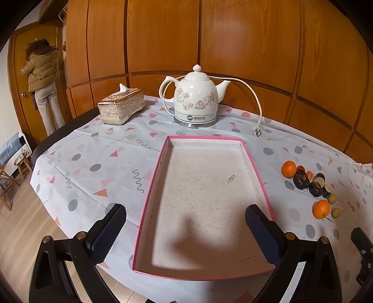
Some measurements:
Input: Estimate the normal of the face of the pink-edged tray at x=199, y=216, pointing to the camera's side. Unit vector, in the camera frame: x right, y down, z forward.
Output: [0.01, -0.81, -0.58]
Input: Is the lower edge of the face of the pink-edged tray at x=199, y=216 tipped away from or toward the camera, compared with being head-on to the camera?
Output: toward the camera
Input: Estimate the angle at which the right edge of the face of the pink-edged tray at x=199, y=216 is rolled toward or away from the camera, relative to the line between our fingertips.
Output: 1 degree toward the camera
